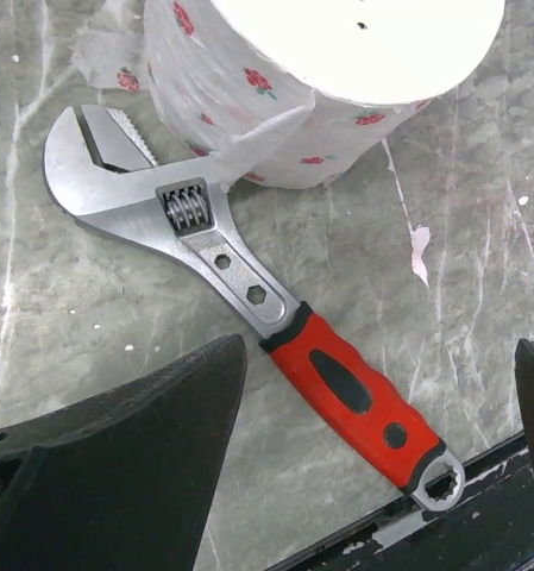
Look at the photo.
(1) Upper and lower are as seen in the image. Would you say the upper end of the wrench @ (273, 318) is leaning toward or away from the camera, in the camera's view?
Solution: toward
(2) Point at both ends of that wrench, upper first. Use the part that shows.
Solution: (66, 109) and (457, 502)
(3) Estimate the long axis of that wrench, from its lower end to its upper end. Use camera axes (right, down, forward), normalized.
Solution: x=-0.69, y=-0.72, z=-0.08
